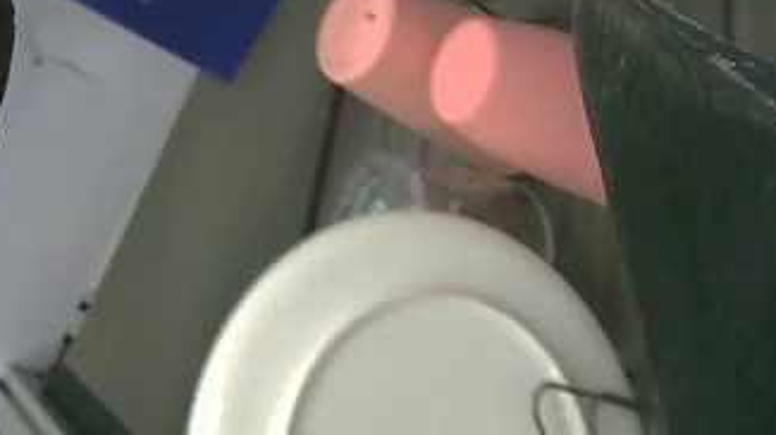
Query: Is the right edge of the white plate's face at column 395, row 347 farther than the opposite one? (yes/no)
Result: yes
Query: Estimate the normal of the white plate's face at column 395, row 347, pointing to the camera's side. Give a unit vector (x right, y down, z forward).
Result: (0.25, -0.11, -0.96)
